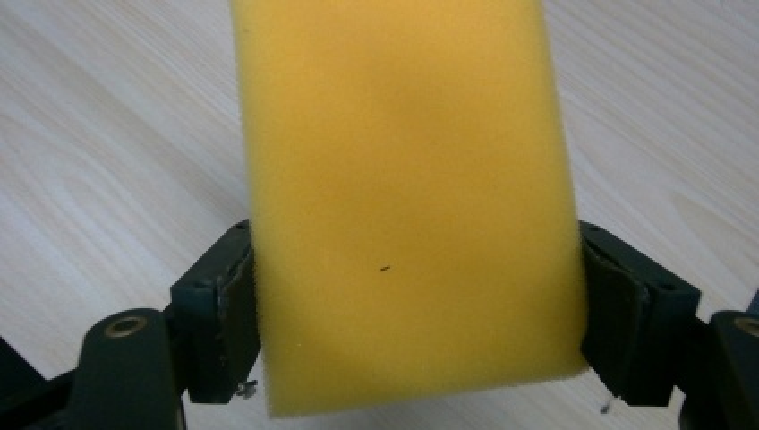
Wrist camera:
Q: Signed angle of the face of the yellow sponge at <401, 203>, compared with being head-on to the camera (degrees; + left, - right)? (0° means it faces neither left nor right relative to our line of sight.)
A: -6
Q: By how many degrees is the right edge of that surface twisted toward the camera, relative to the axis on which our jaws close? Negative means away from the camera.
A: -2
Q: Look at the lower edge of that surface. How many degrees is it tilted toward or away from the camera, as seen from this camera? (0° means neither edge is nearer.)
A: 5 degrees toward the camera
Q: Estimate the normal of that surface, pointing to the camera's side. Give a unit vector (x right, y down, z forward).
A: [0.04, -0.05, -1.00]
